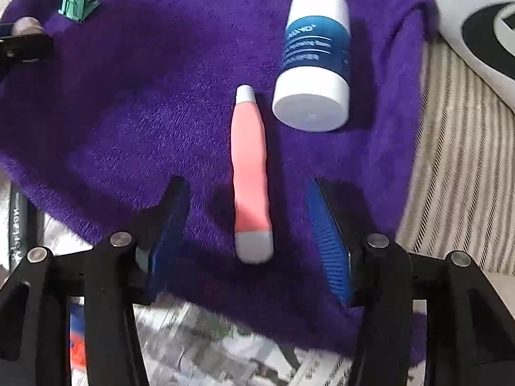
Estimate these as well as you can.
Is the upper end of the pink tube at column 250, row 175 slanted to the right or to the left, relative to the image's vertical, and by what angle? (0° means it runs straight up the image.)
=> Left by 4 degrees
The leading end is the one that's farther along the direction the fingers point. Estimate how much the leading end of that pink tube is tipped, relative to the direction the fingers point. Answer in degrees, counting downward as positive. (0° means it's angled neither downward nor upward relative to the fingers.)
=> -45
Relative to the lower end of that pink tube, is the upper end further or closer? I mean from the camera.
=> Further
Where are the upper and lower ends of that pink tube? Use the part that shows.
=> column 244, row 85 and column 256, row 264
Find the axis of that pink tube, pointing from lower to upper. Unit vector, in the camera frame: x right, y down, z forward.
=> x=-0.07, y=-0.97, z=0.24
